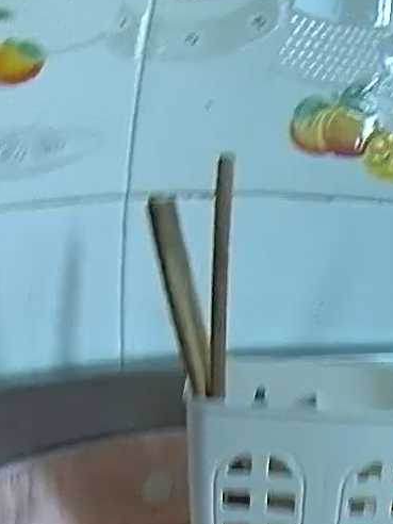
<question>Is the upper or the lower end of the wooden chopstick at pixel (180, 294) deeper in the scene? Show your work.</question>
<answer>Ends: lower (204, 395); upper (160, 193)
Axis, upper to lower (right, down, forward): [0.20, 0.90, 0.39]
Result: Lower.</answer>
